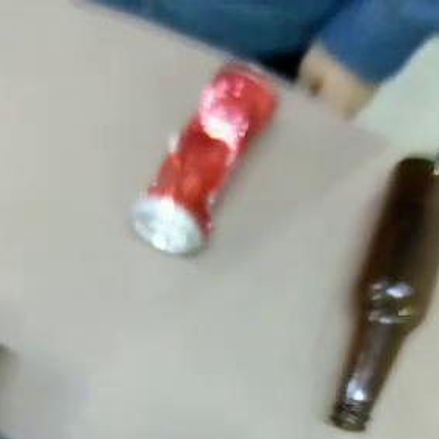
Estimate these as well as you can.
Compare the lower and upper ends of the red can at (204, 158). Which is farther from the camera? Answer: Upper
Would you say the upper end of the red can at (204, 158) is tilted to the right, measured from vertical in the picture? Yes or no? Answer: Yes
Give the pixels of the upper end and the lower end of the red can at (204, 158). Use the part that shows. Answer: (253, 69) and (158, 249)
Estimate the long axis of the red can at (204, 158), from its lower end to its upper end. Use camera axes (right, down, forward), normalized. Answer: [0.41, -0.85, 0.33]
